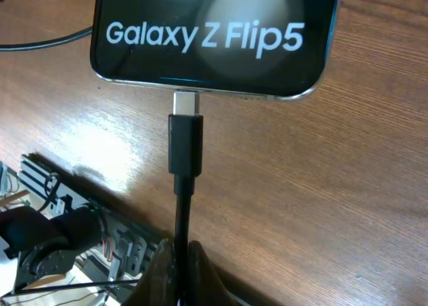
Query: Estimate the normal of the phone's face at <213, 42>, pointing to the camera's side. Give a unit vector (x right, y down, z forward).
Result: x=-0.27, y=0.03, z=-0.96
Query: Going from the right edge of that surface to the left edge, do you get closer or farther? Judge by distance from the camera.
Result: Farther
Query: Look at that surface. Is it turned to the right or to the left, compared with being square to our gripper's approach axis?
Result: Left
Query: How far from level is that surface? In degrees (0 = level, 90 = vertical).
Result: 9 deg
